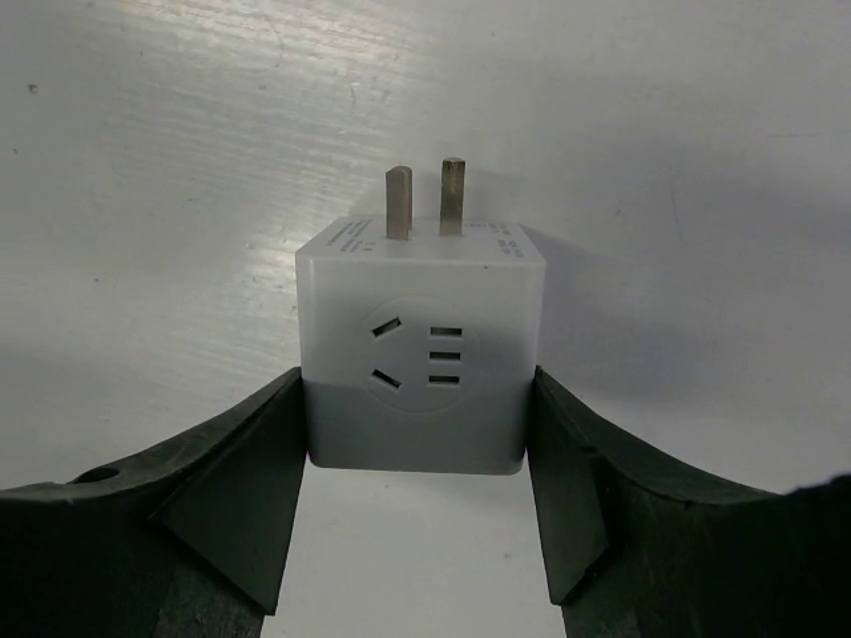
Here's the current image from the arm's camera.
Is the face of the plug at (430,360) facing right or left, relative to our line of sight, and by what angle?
left by 1 degree
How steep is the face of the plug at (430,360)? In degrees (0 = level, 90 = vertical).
4 degrees
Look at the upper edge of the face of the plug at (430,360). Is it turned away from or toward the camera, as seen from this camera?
toward the camera
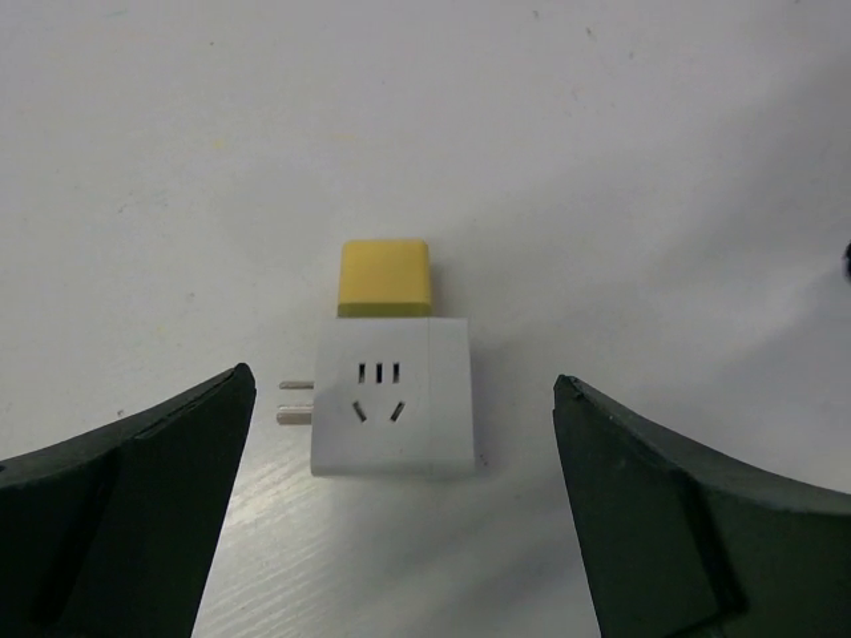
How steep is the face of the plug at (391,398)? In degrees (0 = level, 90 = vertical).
1 degree
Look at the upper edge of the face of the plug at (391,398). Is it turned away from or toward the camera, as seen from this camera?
away from the camera
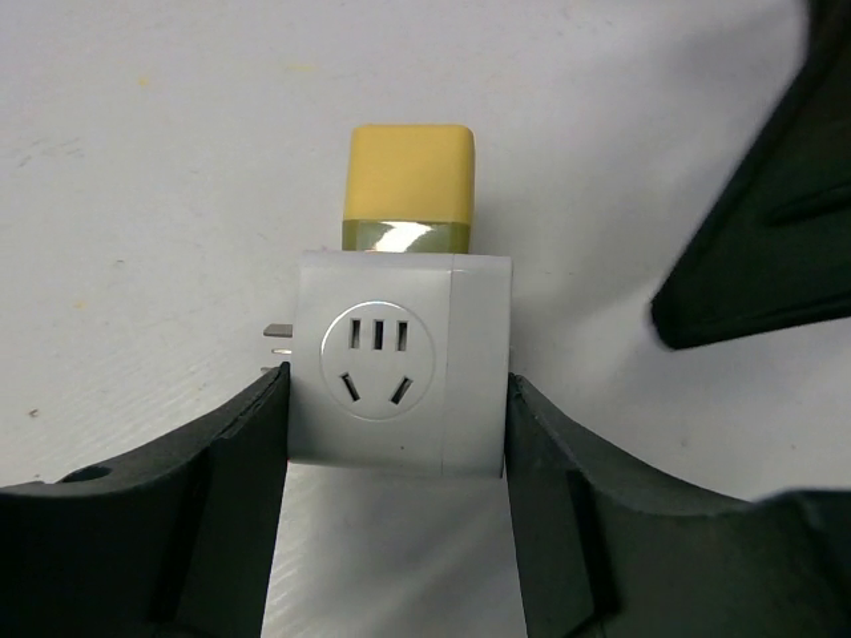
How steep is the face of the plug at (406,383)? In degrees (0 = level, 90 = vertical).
14 degrees
